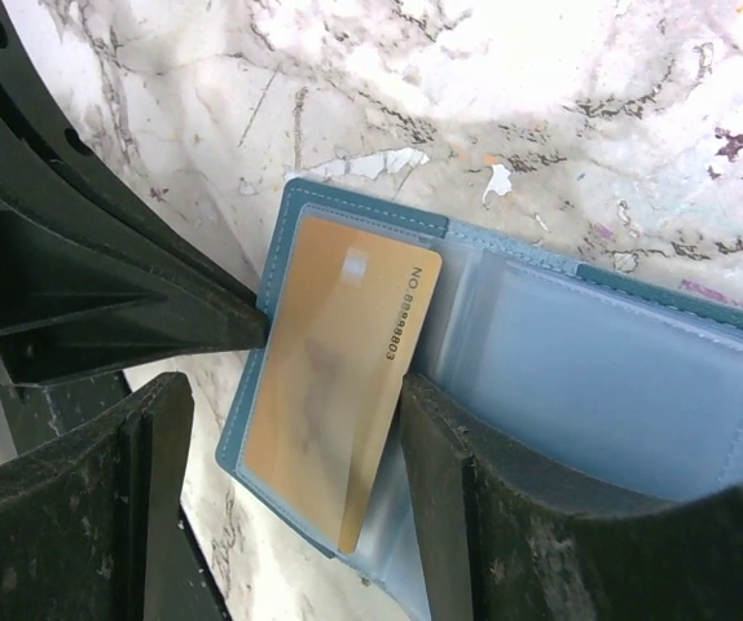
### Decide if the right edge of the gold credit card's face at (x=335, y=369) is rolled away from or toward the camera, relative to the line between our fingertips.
Toward.

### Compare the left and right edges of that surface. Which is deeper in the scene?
Left.

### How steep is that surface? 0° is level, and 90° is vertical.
3 degrees.

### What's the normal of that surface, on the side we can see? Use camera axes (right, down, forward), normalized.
[-0.63, -0.03, -0.78]

